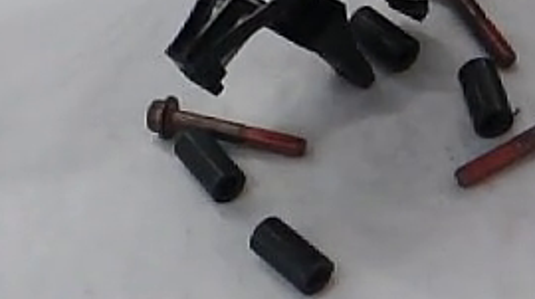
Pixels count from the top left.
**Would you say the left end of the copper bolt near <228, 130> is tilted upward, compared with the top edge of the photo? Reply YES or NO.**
YES

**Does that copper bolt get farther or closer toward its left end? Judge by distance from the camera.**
farther

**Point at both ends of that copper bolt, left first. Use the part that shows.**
<147, 111> and <306, 149>

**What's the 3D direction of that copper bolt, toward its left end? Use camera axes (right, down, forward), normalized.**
(-0.93, -0.22, 0.30)

